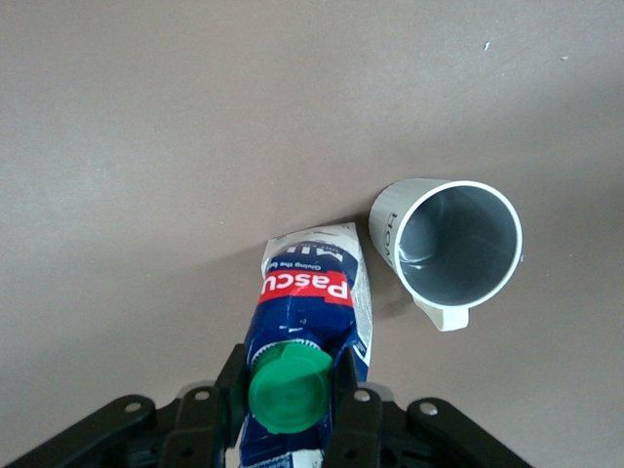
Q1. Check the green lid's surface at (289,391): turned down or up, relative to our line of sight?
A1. down

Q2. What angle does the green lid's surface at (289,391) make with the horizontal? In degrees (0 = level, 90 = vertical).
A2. 4 degrees

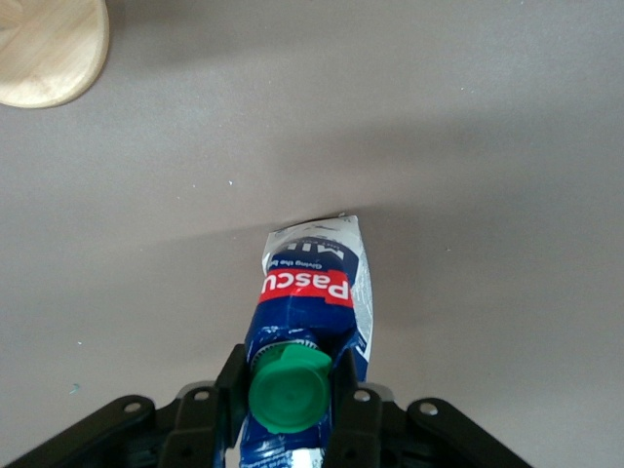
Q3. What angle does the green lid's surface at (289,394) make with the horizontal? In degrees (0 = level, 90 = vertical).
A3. 21 degrees

